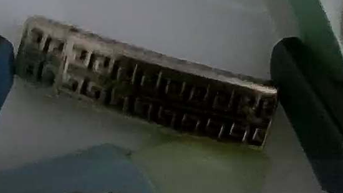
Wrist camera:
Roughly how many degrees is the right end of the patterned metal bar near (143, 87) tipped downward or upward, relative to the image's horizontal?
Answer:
Down by 17 degrees.
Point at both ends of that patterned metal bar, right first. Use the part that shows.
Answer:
(273, 120) and (17, 42)
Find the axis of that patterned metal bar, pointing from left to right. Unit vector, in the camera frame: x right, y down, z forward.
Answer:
x=0.96, y=0.29, z=0.01
